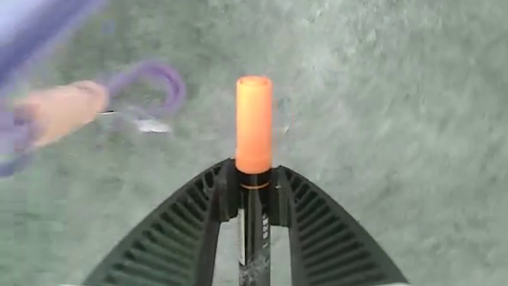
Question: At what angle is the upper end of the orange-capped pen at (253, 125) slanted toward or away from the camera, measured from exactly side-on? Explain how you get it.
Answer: Ends: upper (255, 76); lower (252, 174)
Axis, lower to upper (right, down, forward): x=0.03, y=-0.92, z=-0.39
Result: 21 degrees toward the camera.

